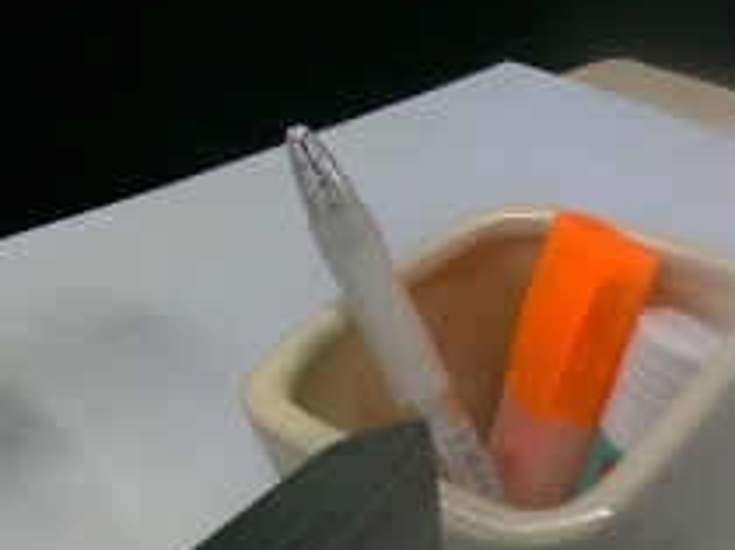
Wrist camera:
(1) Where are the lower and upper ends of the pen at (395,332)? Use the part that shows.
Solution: (489,511) and (291,130)
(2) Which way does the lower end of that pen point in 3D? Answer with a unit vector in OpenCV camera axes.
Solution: (0.42, 0.91, -0.08)
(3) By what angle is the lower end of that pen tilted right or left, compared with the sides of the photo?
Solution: Right by 28 deg
